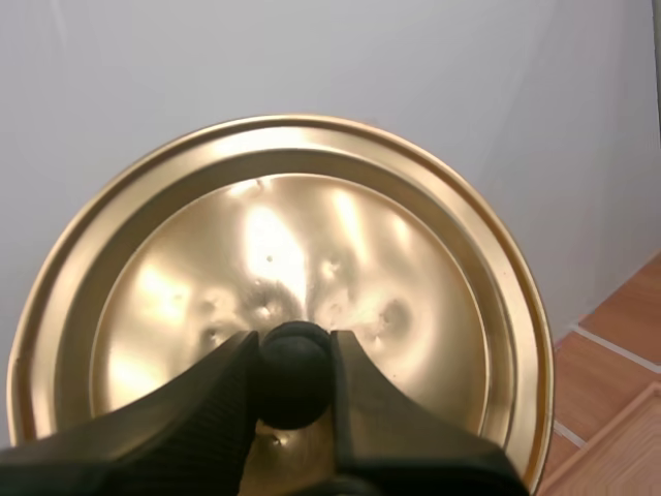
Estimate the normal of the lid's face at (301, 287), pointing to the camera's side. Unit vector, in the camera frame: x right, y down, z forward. (0.04, -0.13, -0.99)
